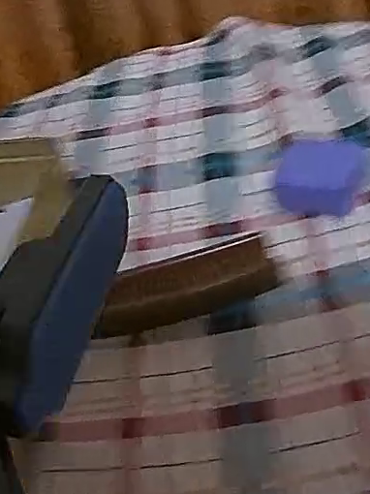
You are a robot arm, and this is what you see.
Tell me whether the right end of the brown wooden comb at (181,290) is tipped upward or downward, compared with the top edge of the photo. up
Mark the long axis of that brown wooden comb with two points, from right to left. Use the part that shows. (272,255) and (89,321)
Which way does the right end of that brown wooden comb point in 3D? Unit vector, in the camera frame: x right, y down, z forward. (0.94, -0.35, 0.02)
